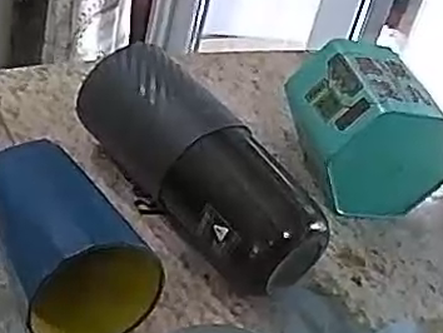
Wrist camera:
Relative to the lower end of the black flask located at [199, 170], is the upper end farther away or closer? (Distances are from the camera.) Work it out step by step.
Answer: Ends: upper [93, 66]; lower [300, 279]
Axis, lower to upper (right, down, forward): (-0.64, -0.66, 0.40)
Result: Farther away.
